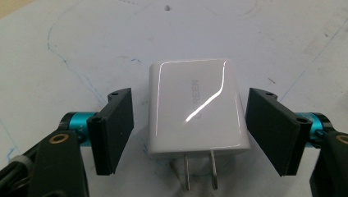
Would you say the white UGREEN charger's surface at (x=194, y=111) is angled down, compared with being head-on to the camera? no
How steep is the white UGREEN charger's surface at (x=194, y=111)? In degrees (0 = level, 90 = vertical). 2 degrees
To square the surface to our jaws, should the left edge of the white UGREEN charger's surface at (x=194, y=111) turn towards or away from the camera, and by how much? turn it towards the camera by 2 degrees
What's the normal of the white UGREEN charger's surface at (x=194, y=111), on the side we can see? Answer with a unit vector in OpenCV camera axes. x=-0.04, y=-0.40, z=-0.92
